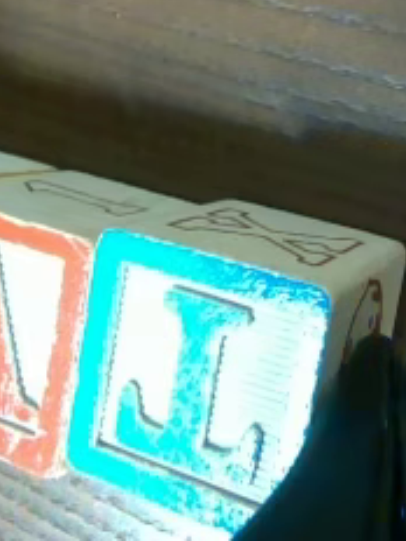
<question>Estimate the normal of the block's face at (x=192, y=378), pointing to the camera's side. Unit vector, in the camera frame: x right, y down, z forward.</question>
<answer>[-0.47, 0.17, -0.87]</answer>
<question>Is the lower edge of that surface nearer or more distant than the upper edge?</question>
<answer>More distant.</answer>
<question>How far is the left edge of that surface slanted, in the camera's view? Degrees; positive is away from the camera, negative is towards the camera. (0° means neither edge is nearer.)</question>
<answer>29</answer>
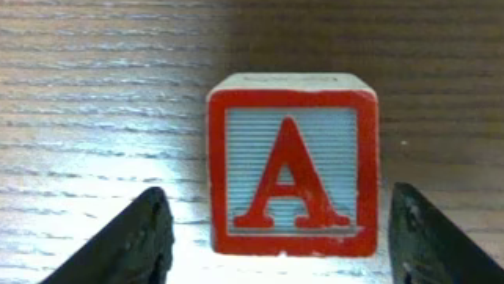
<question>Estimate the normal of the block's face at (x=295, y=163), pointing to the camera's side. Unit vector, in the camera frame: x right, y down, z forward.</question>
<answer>[-0.08, 0.21, -0.97]</answer>
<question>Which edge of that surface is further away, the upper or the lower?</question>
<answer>Lower.</answer>
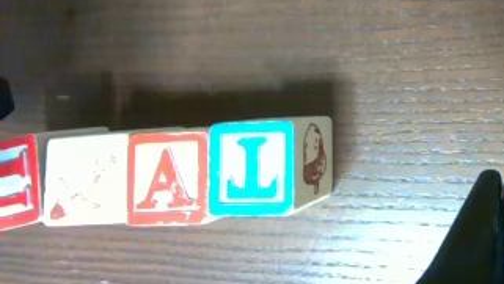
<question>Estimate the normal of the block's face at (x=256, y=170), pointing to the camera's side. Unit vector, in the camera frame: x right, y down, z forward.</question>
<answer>[-0.52, 0.08, -0.85]</answer>
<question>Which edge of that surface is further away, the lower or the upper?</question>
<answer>Lower.</answer>
